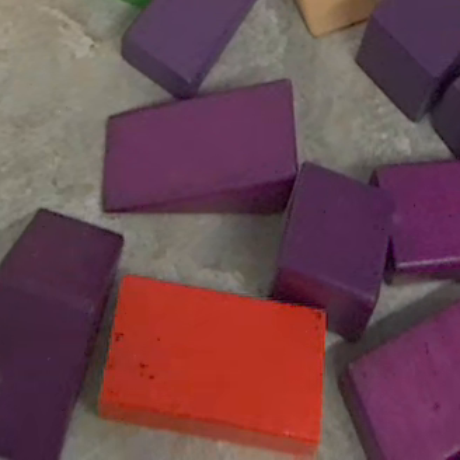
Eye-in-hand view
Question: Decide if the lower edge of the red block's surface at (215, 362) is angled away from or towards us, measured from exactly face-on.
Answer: towards us

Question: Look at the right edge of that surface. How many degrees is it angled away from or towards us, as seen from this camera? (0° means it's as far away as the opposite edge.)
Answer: away from us by 4°

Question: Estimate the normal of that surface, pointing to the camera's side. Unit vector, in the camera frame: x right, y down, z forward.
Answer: [0.08, -0.32, -0.94]

